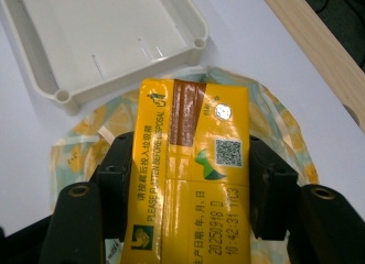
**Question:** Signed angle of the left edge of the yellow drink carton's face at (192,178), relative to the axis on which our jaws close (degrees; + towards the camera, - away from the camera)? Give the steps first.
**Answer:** Normal (right, down, forward): [0.10, -0.32, -0.94]
Line between the fingertips: [1.00, 0.01, 0.09]
Result: 1

